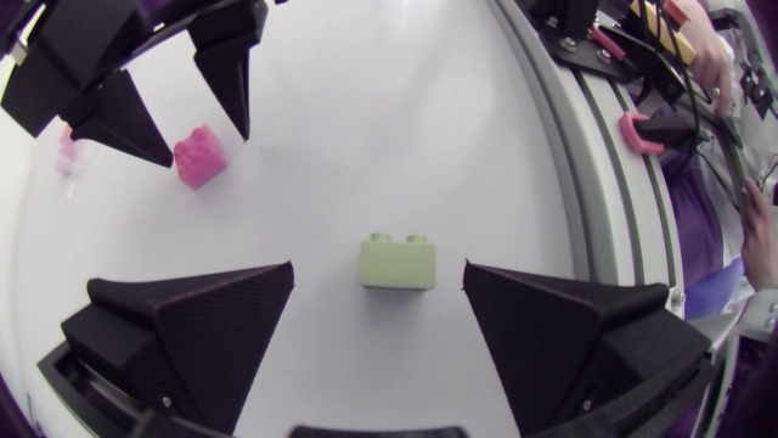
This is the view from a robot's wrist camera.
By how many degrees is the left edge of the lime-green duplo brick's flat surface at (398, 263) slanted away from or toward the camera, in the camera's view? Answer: toward by 2 degrees
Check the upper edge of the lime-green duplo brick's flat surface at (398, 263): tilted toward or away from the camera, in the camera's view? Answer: away
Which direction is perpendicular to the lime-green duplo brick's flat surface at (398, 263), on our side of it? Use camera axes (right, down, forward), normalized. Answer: (0.00, -0.30, -0.95)
